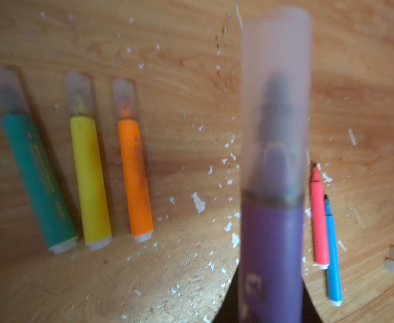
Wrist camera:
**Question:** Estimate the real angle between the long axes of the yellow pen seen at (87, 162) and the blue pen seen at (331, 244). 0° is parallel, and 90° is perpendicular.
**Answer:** 14 deg

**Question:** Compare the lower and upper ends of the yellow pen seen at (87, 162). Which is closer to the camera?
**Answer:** the lower end

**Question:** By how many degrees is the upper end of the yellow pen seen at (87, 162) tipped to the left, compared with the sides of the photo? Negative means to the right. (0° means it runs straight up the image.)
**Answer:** 7

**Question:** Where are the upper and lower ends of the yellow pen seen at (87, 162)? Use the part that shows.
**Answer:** (76, 72) and (98, 249)

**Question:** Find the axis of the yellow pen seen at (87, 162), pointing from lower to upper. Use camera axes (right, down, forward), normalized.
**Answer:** [-0.19, -0.97, 0.15]

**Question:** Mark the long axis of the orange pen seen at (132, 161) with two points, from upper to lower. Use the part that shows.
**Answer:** (122, 79) and (143, 241)

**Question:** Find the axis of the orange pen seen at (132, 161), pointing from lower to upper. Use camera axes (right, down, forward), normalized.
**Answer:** [-0.17, -0.97, 0.15]

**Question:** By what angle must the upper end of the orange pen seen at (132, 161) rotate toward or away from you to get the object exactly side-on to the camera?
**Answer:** turn it 13 deg toward me

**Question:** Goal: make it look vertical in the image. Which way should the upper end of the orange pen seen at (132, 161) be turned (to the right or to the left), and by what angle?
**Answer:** turn it 7 deg to the right

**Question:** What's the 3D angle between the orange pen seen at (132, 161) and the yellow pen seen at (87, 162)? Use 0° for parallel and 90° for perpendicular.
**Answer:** 1 deg

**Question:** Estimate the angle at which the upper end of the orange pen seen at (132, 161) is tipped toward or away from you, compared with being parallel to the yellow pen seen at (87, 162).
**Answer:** 0 deg

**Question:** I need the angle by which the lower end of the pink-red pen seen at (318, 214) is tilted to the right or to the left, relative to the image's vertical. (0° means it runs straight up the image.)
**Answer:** 5 deg to the right

